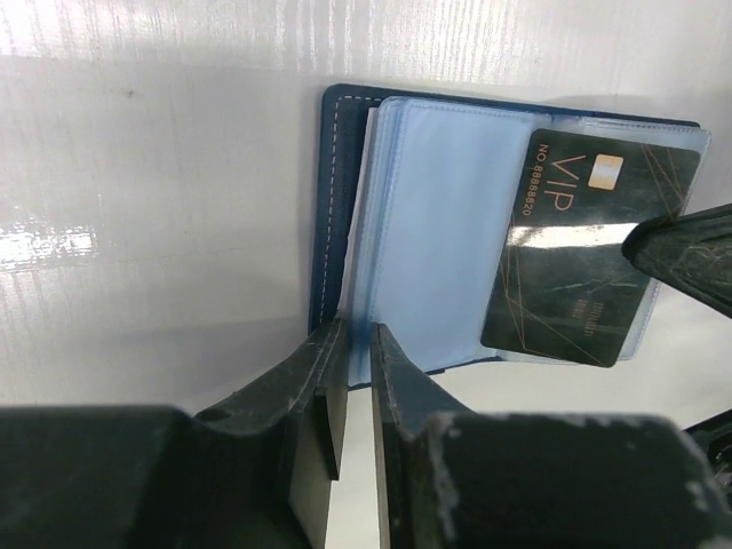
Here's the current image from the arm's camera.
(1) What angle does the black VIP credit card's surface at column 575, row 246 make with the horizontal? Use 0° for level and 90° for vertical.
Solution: 27°
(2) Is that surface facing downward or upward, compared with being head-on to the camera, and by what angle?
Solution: down by 20°
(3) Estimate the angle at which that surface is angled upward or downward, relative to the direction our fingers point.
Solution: up by 29°
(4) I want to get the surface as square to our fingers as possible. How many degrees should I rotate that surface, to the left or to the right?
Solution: turn it right by 1°
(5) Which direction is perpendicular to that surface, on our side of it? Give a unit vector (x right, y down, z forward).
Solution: x=-0.04, y=0.37, z=-0.93
